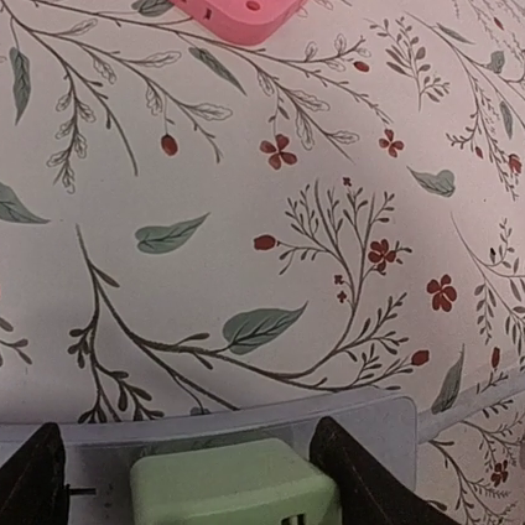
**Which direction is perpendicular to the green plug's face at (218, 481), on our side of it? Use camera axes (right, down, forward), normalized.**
(-0.06, -1.00, 0.01)

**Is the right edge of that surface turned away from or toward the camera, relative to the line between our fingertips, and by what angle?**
2° toward the camera

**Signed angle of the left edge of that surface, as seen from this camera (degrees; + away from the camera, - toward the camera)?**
4

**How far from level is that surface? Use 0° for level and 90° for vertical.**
85°

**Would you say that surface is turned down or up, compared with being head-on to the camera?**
up

